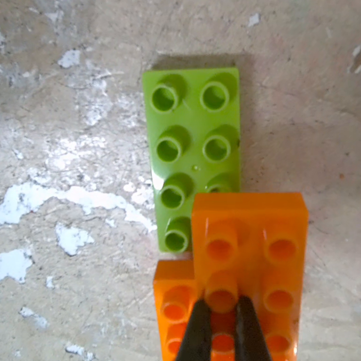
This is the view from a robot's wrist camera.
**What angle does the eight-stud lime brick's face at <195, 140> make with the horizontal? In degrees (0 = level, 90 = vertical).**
4°.

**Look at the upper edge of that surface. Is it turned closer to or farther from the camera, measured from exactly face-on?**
Closer.

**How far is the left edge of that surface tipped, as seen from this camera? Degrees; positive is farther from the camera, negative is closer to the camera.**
5

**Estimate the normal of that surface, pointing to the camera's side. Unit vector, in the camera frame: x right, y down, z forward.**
[-0.13, 0.35, -0.93]

